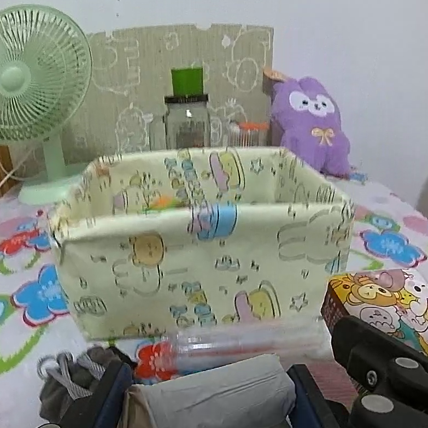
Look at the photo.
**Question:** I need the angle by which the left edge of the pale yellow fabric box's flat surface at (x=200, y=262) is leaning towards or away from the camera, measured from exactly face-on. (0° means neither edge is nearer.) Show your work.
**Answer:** Normal (right, down, forward): (0.16, 0.42, -0.89)
Result: towards the camera by 9 deg

